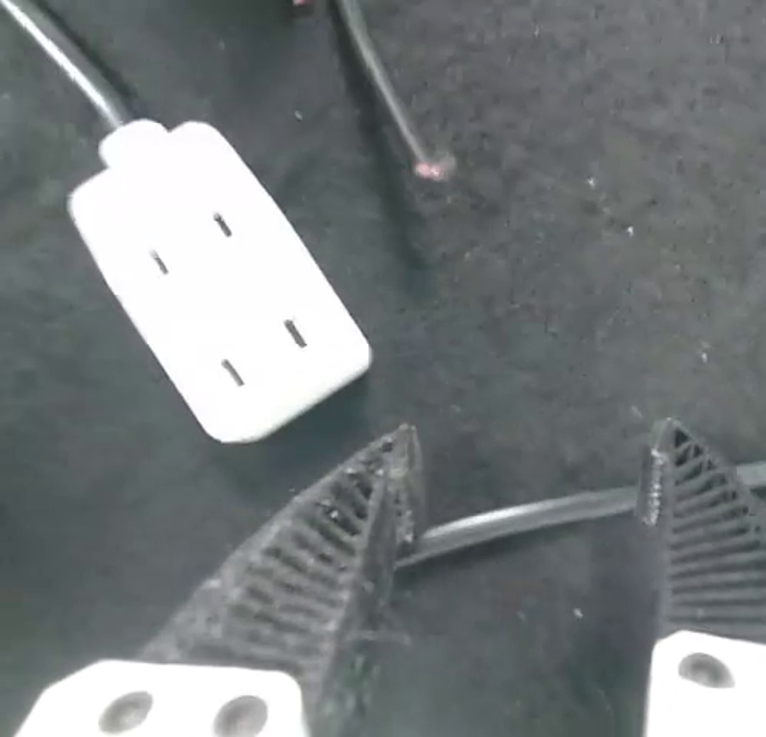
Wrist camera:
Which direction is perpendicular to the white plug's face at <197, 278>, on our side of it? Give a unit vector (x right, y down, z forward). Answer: [0.01, -0.06, -1.00]
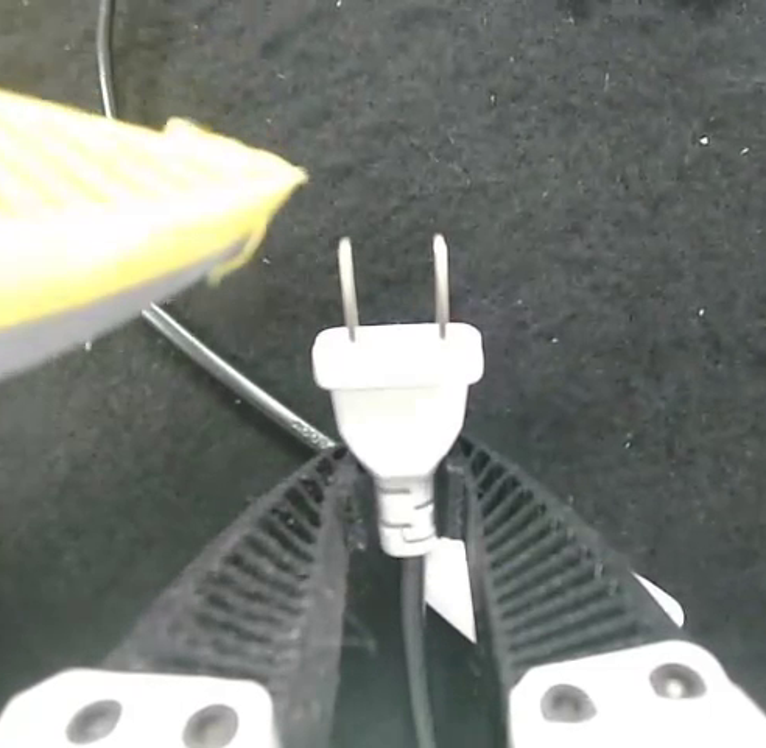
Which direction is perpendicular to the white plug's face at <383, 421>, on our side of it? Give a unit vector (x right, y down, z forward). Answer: [-0.08, 0.39, -0.92]
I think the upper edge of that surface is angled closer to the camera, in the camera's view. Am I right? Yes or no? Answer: yes
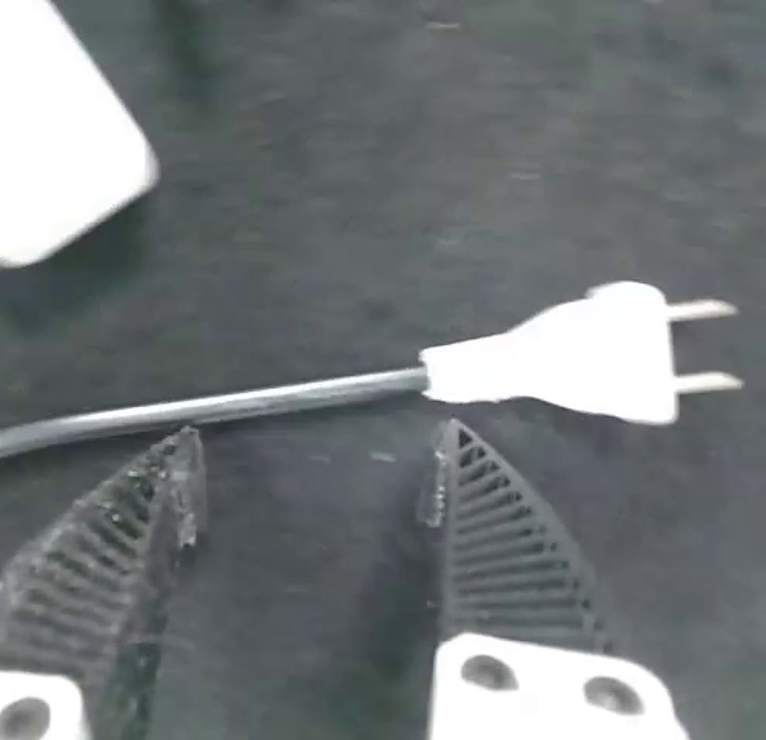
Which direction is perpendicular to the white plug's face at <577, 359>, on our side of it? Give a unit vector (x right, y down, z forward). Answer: [0.19, 0.16, -0.97]
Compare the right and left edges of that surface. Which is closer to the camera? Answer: left
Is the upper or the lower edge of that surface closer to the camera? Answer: upper
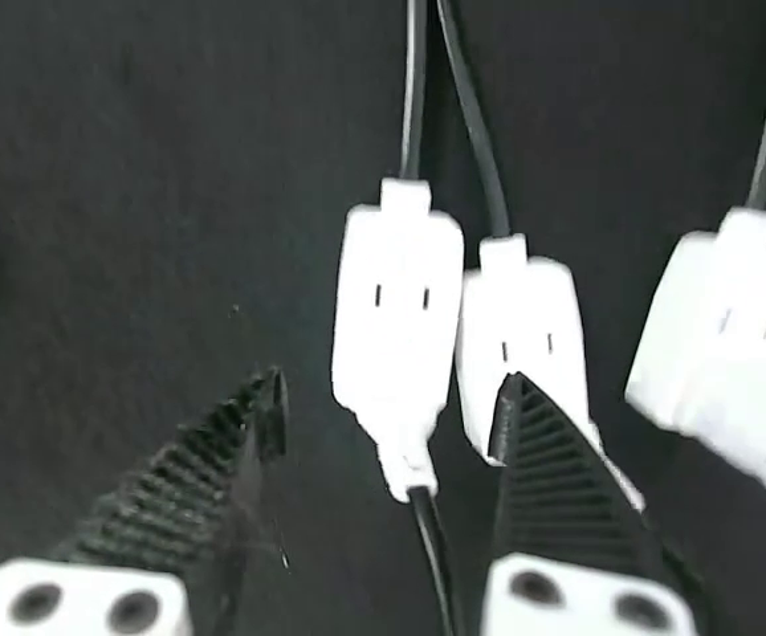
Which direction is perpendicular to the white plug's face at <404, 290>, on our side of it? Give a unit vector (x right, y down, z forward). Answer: [0.05, -0.02, -1.00]
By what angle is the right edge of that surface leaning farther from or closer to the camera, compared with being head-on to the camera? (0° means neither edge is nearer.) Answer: farther by 5 degrees
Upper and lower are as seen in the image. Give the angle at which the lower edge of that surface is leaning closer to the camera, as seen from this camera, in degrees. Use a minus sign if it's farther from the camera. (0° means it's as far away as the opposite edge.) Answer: 4
